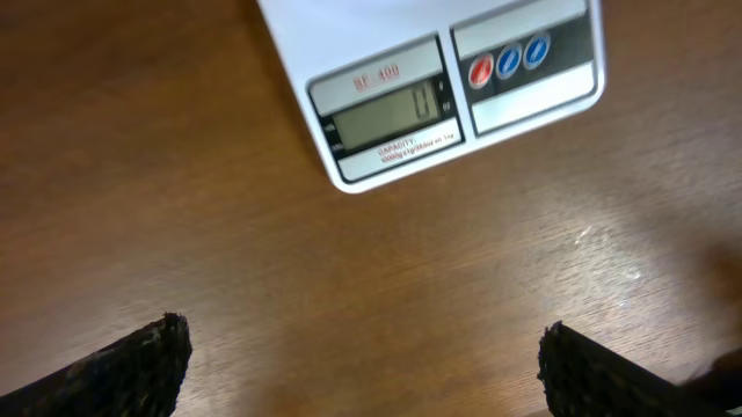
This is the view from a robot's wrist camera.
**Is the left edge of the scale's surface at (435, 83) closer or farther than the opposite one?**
Closer

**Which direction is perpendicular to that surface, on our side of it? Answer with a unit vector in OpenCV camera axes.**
[0.09, 0.35, -0.93]

